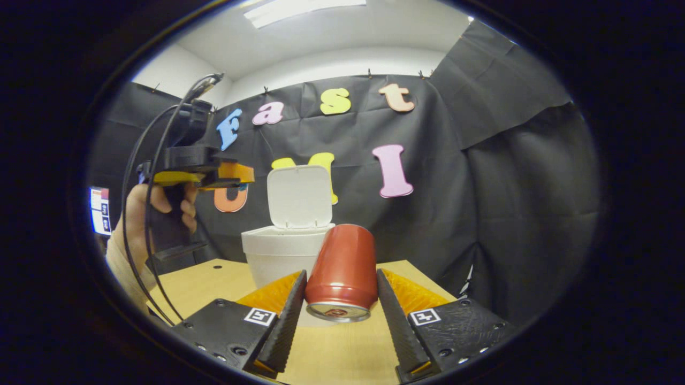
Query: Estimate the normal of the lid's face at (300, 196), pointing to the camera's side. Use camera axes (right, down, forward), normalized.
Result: (0.02, -0.02, -1.00)
